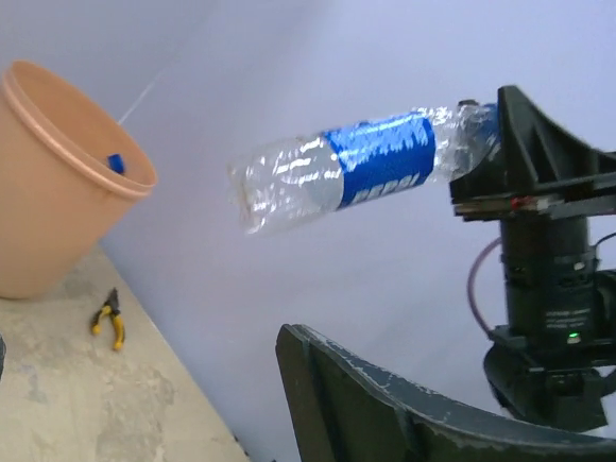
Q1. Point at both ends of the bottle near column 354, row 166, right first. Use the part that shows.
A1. column 500, row 127 and column 235, row 198

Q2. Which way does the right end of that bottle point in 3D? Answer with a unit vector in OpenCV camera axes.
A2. x=0.86, y=-0.26, z=0.44

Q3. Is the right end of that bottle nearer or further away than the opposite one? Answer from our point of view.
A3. further away

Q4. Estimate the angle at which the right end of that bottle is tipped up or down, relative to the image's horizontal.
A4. up by 15°

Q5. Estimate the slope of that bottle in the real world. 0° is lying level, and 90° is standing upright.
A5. 50°

